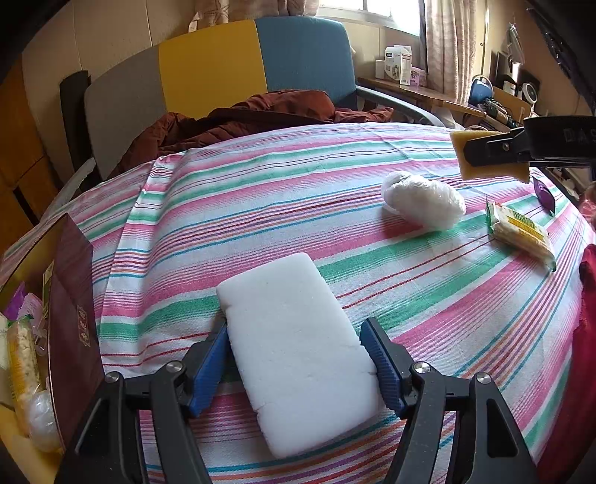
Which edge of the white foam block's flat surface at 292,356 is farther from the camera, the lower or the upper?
The upper edge.

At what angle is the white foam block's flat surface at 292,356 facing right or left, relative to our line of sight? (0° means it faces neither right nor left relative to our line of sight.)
Left by 4°.

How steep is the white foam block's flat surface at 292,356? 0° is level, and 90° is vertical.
1°.

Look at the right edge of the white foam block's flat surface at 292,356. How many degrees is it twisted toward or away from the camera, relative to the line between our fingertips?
Toward the camera by 3°.

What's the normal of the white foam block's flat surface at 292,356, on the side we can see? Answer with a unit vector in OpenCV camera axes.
x=-0.04, y=-0.71, z=-0.70

